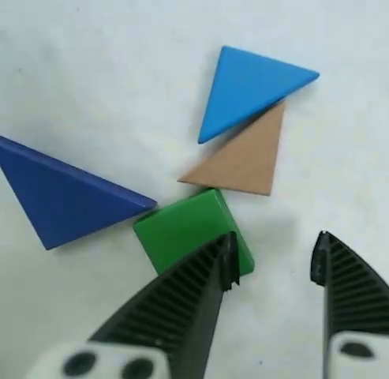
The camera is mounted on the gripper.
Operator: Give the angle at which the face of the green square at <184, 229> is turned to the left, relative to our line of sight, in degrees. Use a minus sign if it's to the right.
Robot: 14
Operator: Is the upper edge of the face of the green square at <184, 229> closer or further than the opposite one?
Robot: closer
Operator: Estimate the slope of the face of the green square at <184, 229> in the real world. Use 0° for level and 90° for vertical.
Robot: 4°
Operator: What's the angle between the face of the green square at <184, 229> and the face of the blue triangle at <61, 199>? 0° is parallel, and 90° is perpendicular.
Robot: 3°
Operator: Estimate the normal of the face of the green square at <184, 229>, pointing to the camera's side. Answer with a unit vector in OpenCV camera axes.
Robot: x=-0.21, y=0.21, z=-0.95
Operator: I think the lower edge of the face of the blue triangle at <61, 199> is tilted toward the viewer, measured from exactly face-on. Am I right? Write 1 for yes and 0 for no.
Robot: 0
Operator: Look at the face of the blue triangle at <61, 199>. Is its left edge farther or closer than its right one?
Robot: farther
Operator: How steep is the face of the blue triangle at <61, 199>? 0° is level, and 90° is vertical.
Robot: 7°
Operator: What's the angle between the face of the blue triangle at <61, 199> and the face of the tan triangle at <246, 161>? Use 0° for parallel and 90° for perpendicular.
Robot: 7°
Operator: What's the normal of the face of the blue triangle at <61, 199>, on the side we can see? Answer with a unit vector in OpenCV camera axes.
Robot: x=-0.17, y=0.25, z=-0.95
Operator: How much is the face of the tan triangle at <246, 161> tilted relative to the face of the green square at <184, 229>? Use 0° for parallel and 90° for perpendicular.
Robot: 6°
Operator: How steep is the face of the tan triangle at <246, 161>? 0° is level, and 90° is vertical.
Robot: 2°
